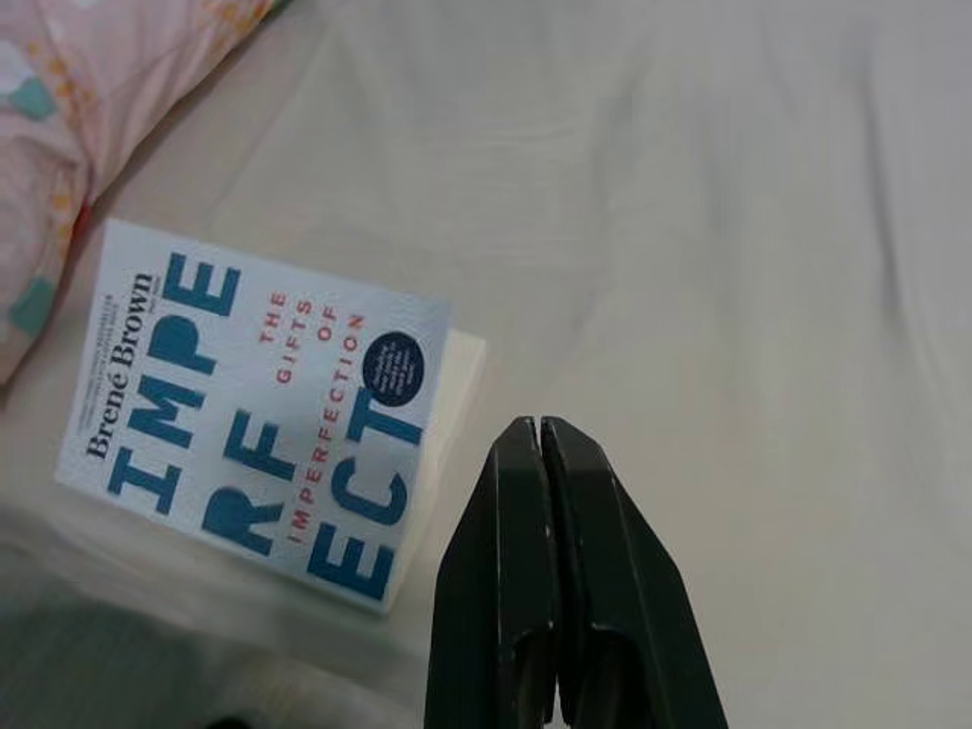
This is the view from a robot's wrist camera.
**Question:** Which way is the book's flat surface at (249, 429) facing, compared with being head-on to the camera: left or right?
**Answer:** left

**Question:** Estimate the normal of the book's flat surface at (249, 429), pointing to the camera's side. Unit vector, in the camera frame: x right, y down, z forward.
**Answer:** [-0.20, -0.08, -0.98]

